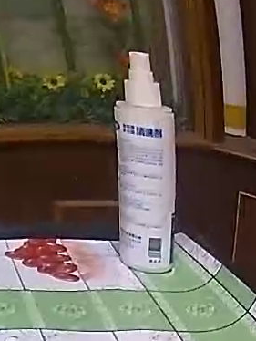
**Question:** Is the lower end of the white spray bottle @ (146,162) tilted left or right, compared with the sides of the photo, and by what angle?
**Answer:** 1 deg right

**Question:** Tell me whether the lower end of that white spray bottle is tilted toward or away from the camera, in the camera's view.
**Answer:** Away

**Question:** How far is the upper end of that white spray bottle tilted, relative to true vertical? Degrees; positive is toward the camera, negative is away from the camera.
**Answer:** -4

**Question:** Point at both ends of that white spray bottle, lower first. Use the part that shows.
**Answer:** (144,275) and (138,50)

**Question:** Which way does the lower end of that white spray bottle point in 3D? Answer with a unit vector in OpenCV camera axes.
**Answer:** [-0.05, 0.99, 0.16]

